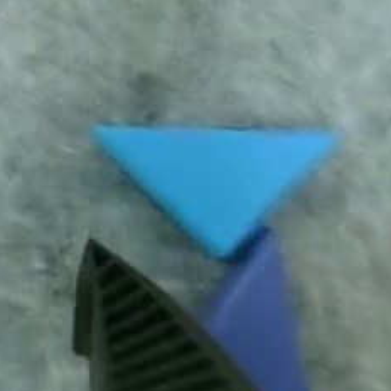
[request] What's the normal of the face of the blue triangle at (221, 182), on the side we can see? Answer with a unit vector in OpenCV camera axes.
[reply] x=0.25, y=-0.11, z=-0.96
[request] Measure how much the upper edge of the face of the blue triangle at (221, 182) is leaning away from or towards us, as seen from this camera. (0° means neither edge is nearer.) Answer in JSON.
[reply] {"direction": "away", "degrees": 7}
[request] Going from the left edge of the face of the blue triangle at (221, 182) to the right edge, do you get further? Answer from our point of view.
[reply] Yes
